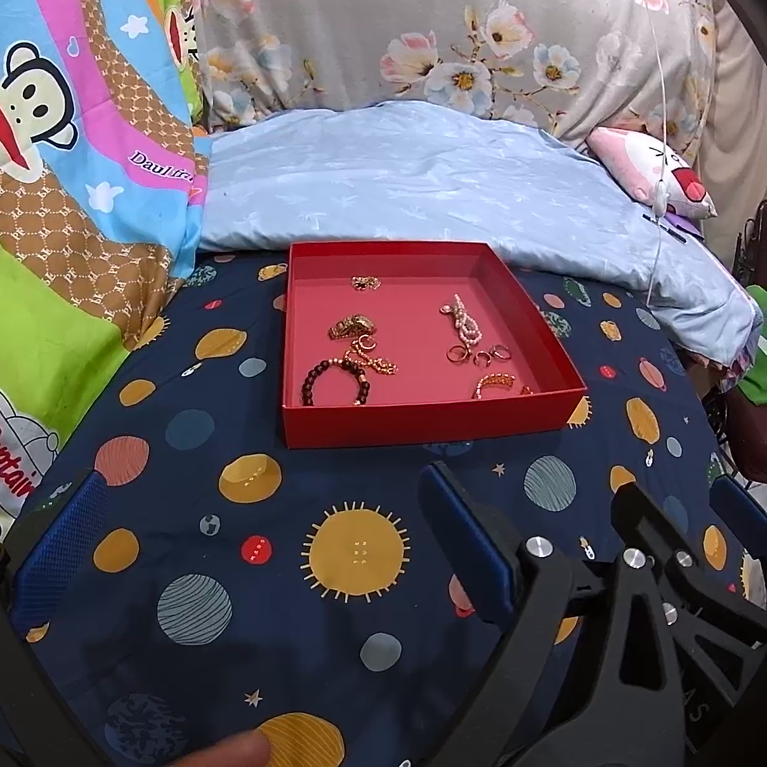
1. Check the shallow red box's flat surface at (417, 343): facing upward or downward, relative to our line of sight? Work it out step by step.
Normal (right, down, forward): [0.11, -0.68, -0.72]
Result: upward
